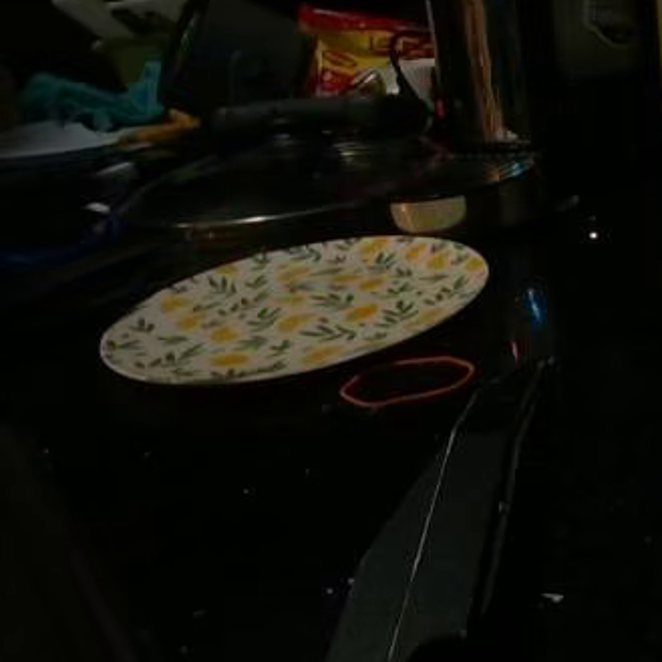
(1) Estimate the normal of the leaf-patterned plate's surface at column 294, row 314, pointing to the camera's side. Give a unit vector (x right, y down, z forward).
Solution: x=-0.21, y=-0.90, z=-0.38
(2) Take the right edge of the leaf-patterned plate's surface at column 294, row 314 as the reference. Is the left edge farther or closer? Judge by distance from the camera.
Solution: Farther
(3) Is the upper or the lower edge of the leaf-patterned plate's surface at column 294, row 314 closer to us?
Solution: The lower edge
